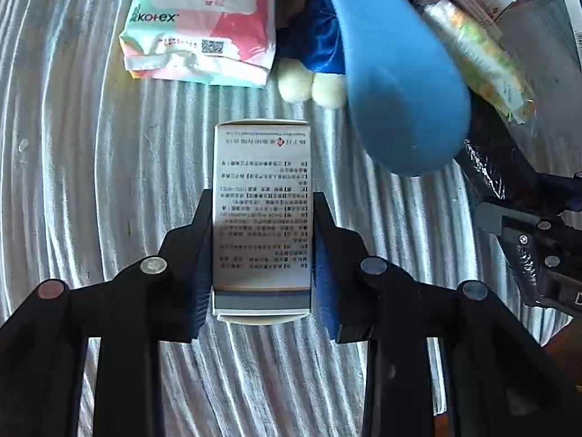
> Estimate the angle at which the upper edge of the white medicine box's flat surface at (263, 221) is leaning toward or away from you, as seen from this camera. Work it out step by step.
Normal (right, down, forward): x=0.08, y=0.01, z=-1.00
Result: Toward by 1°
